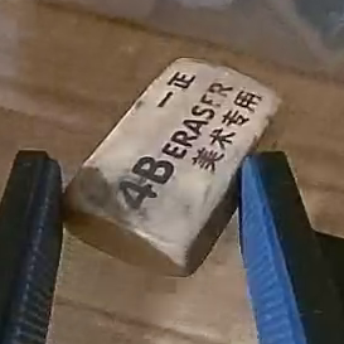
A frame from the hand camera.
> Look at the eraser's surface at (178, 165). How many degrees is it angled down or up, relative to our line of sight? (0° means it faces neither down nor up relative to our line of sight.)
up by 41 degrees
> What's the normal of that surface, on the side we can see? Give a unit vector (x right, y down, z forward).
(0.08, -0.65, -0.76)
